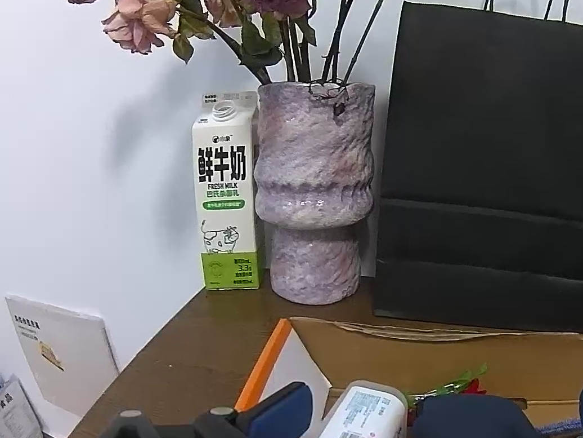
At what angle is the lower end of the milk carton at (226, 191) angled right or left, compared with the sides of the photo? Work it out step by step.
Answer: Ends: lower (236, 290); upper (224, 92)
Result: right by 3°
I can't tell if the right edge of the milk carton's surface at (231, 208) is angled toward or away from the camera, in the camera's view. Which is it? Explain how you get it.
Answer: Normal (right, down, forward): x=-0.10, y=0.27, z=-0.96
Result: toward
